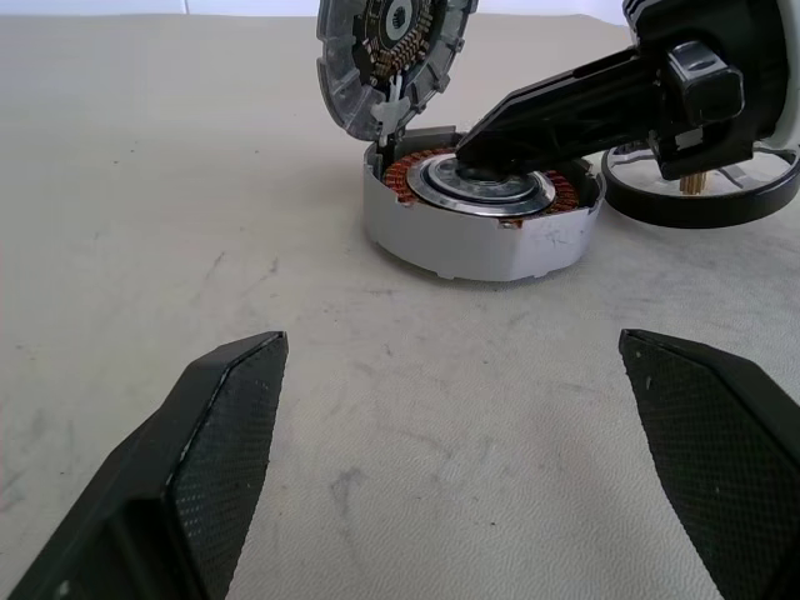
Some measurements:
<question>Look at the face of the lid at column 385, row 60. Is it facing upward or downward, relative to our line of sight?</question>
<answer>Down</answer>
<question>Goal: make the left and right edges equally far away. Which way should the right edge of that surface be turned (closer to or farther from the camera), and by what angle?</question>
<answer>Turn it closer to the camera by 45°</answer>
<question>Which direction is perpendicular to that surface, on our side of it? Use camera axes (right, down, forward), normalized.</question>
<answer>[0.70, 0.51, -0.50]</answer>
